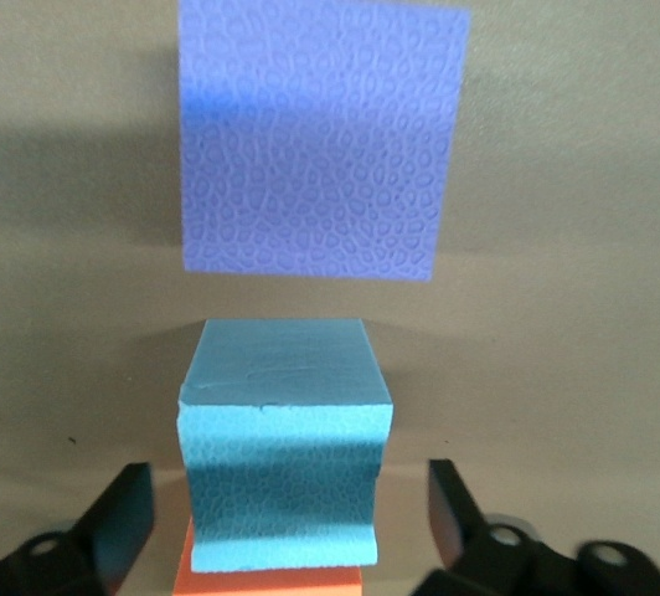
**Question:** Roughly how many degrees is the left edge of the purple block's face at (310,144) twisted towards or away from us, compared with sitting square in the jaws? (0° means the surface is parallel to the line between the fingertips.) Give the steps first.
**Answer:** Normal (right, down, forward): x=0.08, y=0.38, z=-0.92
Line between the fingertips: x=1.00, y=-0.01, z=0.02
Result: Towards us by 3°.

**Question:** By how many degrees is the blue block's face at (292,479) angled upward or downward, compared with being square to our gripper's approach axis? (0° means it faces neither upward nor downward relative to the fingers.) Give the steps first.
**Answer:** Normal (right, down, forward): x=0.07, y=0.33, z=-0.94
Fingers: x=-0.02, y=-0.11, z=0.99
Result: Downward by 13°.

